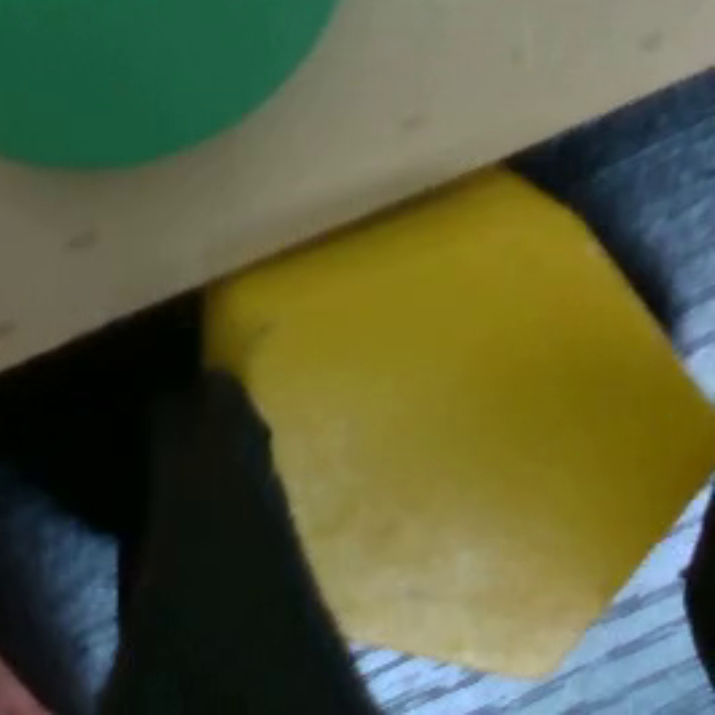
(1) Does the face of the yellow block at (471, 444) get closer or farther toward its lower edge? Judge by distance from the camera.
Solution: farther
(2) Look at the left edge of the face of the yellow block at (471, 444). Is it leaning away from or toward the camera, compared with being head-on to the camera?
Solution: toward the camera
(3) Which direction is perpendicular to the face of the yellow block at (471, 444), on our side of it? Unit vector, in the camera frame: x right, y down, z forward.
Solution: x=0.27, y=0.30, z=-0.92
